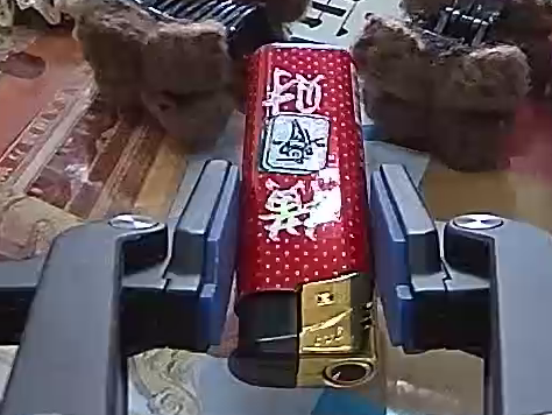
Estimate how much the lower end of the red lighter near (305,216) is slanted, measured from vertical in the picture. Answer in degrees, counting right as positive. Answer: 1
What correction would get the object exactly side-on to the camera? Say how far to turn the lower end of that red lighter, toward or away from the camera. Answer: turn it 45 degrees away from the camera
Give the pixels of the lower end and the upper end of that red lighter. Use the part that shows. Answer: (309,387) and (302,43)
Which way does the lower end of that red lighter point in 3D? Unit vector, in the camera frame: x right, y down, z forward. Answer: (-0.01, 0.73, -0.68)
